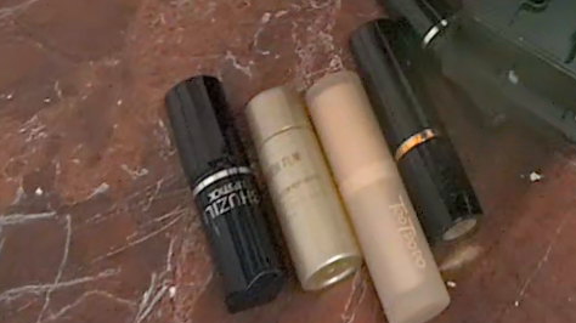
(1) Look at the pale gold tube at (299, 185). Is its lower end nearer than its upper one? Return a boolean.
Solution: true
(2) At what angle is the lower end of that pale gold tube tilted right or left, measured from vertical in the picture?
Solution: 20 deg right
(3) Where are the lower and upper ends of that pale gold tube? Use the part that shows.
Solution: (335, 282) and (265, 90)
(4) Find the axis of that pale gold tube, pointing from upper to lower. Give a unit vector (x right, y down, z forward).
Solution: [0.34, 0.84, -0.43]
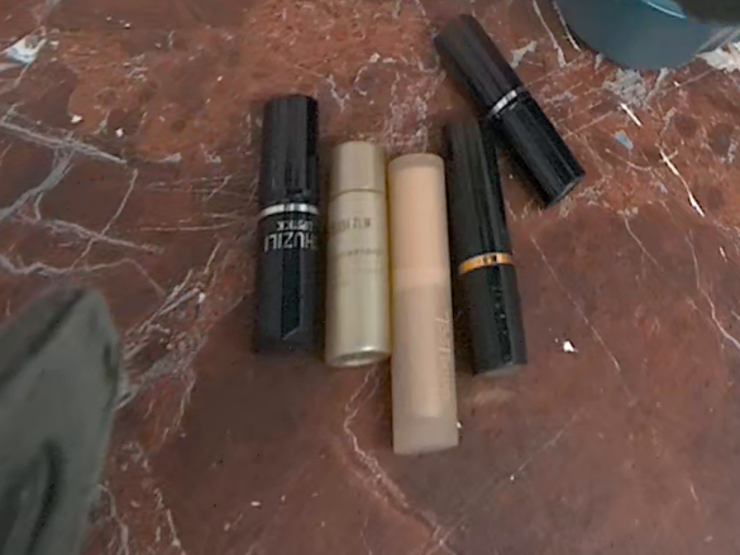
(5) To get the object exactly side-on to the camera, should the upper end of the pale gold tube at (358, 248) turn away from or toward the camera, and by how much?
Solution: turn it 17 deg toward the camera
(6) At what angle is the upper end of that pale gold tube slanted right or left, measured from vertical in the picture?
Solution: 1 deg right
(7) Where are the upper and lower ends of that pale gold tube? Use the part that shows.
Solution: (359, 141) and (357, 366)
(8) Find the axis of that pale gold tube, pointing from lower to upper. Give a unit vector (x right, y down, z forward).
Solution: [-0.03, -0.97, 0.26]
